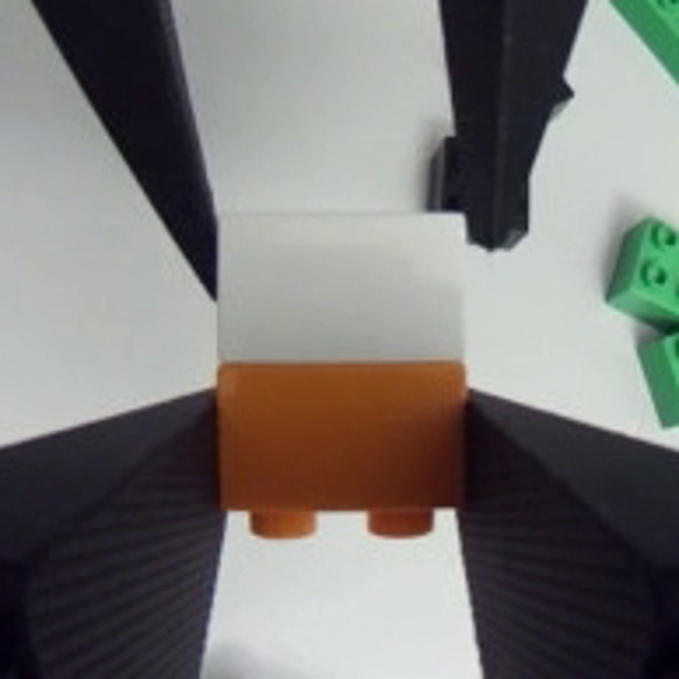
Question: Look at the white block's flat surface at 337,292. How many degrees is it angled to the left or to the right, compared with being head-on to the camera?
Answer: 1° right

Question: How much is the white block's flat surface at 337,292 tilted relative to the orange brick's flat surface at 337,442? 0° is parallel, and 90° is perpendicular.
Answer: 1°

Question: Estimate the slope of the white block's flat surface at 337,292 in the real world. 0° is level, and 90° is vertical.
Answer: 16°

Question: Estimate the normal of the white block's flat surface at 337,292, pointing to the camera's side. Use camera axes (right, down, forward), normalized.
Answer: (0.02, 0.02, -1.00)

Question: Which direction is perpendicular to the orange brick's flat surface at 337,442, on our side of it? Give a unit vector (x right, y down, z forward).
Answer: (0.02, 0.04, -1.00)

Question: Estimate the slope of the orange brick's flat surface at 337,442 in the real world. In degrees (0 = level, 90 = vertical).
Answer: 17°

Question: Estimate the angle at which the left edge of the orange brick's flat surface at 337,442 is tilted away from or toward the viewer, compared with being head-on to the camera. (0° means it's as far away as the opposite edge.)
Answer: 1° toward

